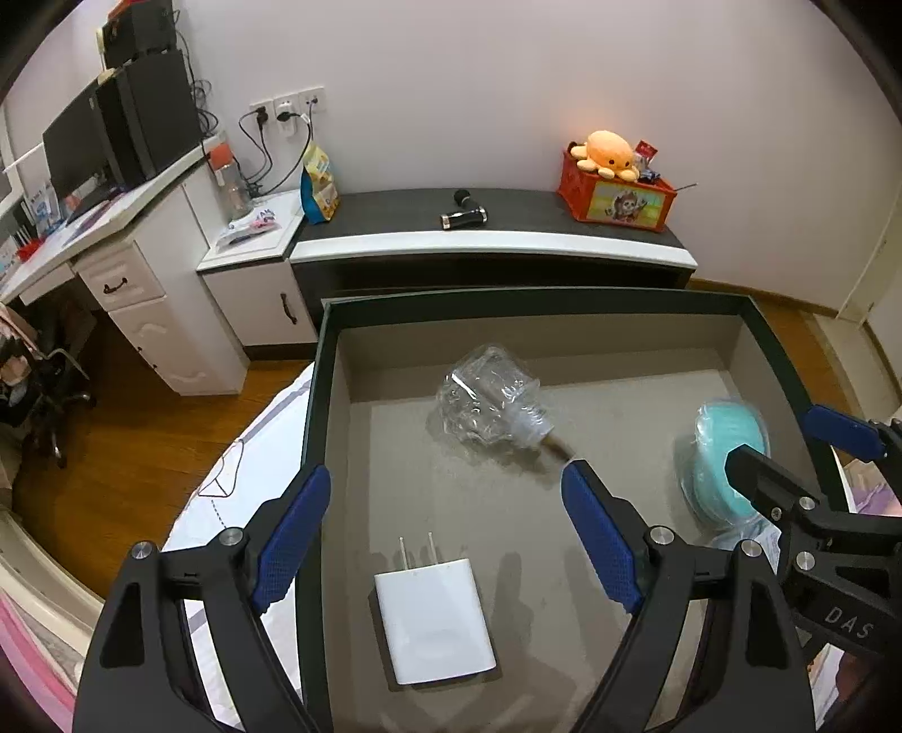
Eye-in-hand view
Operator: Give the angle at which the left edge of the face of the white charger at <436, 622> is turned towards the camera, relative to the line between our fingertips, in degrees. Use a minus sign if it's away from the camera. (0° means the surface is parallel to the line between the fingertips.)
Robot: -1
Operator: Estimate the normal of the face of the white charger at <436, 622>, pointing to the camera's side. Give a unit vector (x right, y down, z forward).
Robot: (0.02, -0.59, -0.81)
